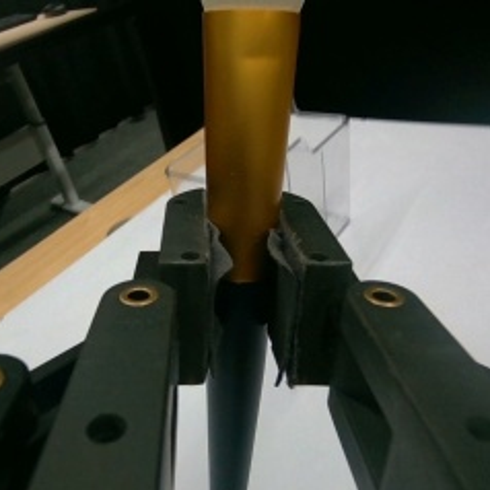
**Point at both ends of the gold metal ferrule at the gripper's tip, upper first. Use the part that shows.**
(254,9) and (241,281)

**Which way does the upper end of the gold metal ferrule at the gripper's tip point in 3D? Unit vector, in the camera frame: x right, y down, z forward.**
x=0.04, y=-0.89, z=-0.46

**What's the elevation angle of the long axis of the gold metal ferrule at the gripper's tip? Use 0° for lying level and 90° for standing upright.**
75 deg

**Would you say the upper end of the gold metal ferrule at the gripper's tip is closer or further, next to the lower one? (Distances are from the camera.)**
closer

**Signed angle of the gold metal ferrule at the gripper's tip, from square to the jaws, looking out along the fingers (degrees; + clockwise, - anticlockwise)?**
0

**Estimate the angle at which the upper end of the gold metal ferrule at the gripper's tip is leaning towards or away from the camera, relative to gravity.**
away by 8 deg

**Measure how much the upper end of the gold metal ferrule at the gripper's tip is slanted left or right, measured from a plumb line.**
right by 13 deg

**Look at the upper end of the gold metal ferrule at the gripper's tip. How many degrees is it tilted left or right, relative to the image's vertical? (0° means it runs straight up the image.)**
right by 3 deg

